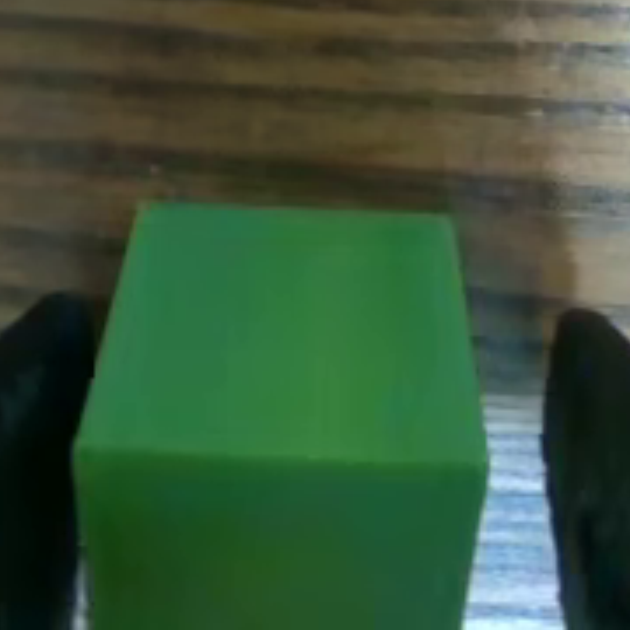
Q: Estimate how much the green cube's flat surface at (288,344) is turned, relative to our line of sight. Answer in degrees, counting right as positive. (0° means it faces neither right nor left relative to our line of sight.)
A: 3
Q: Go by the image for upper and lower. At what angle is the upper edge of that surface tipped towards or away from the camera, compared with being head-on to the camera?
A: 43 degrees away
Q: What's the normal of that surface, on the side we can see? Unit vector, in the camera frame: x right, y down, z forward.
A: x=0.05, y=-0.70, z=-0.71
